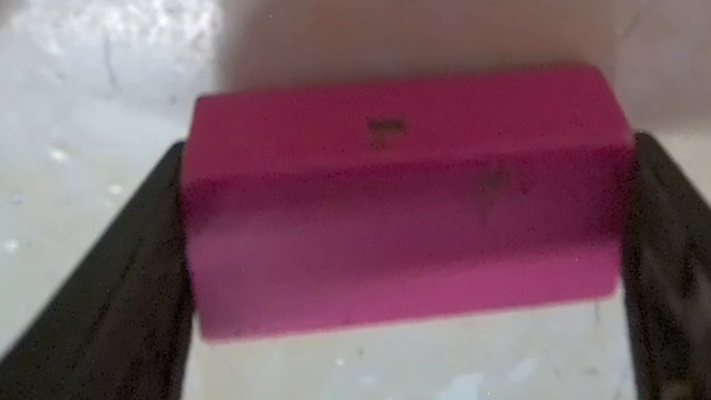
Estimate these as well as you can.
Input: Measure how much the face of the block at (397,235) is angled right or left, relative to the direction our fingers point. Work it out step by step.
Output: Normal (right, down, forward): [0.05, 0.68, -0.73]
Fingers: [0.04, -0.82, 0.57]
Result: 5° right.
